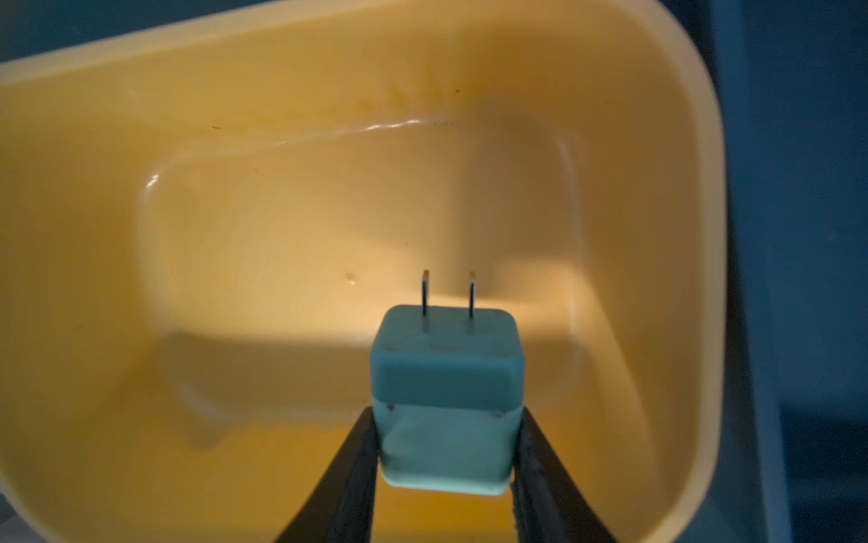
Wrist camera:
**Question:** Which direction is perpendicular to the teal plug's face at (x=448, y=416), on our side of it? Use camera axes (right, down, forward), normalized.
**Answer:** x=-0.11, y=0.23, z=-0.97

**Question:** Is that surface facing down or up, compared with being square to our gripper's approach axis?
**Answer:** Up.

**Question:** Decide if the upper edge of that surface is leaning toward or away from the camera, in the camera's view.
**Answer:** Toward the camera.

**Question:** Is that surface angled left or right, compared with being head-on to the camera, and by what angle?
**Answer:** Left by 5 degrees.

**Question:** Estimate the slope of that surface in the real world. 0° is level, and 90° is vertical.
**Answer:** 3 degrees.

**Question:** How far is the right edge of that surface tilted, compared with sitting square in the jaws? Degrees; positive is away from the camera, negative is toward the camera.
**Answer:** -6

